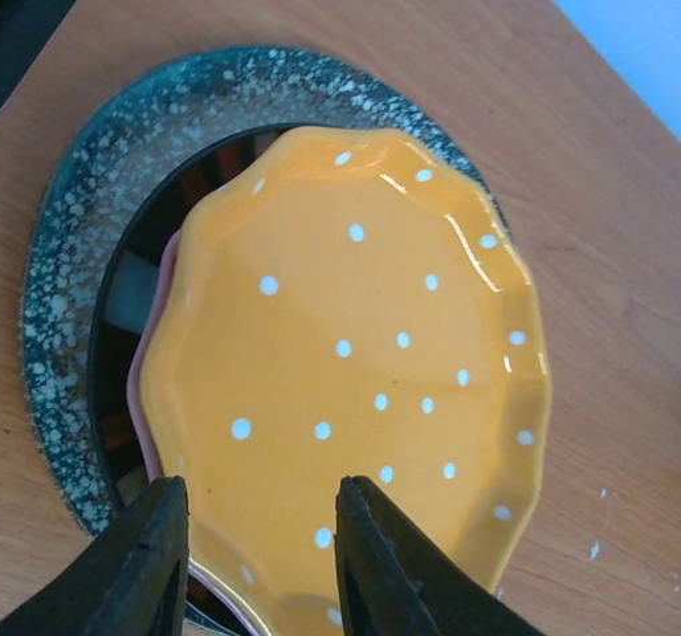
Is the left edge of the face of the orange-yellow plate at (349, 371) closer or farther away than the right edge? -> Closer
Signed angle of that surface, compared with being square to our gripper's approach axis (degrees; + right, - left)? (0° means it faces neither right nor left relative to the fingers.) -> 34
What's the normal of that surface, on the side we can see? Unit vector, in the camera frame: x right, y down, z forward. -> (0.63, -0.07, -0.77)
